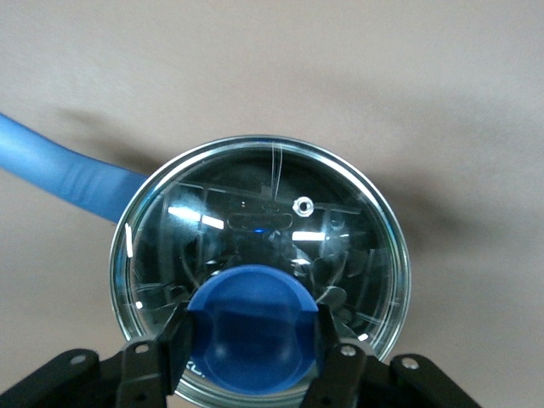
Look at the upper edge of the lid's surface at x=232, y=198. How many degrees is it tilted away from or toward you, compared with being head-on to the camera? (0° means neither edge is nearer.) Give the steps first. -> Normal (right, down, forward): [-0.01, 0.15, -0.99]
Result: 8 deg toward.
